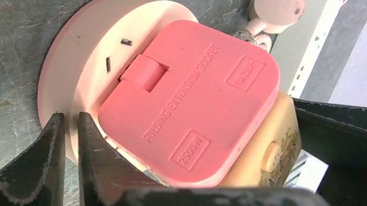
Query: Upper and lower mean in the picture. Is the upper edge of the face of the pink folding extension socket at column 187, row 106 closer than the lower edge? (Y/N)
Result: N
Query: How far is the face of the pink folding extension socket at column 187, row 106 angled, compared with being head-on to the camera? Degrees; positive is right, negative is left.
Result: -3
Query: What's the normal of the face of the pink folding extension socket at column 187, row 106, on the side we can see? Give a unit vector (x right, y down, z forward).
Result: [-0.06, -0.32, -0.95]
